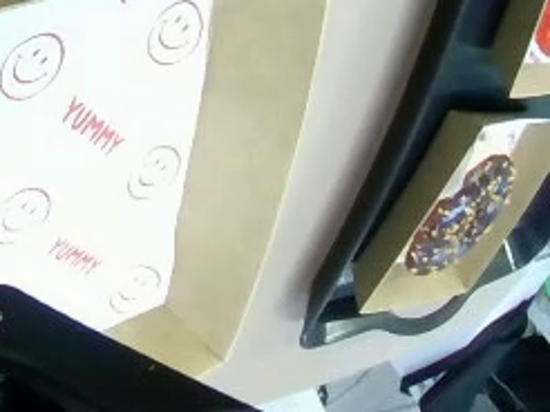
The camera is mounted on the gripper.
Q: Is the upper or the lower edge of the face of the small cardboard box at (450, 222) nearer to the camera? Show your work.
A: Normal (right, down, forward): (0.50, 0.64, -0.59)
Result: Upper.
